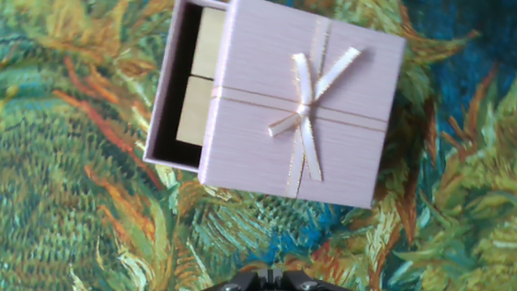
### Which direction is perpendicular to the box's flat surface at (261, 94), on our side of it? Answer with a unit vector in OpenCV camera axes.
x=0.20, y=0.05, z=-0.98

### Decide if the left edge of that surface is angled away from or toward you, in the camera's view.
Toward.

